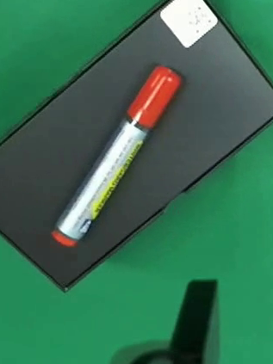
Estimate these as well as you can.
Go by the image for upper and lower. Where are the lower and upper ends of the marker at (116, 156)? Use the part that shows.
(61, 244) and (171, 69)
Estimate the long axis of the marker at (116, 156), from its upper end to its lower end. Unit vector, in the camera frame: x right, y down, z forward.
x=-0.52, y=0.81, z=0.27
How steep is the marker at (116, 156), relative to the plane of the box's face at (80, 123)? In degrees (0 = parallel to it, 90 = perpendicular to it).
1°
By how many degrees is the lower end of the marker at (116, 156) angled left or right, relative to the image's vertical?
Left by 32°
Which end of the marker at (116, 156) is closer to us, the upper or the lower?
Upper
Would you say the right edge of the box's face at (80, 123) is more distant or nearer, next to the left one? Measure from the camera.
Nearer
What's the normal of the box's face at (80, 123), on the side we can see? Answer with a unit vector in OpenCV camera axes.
x=-0.09, y=0.24, z=-0.97
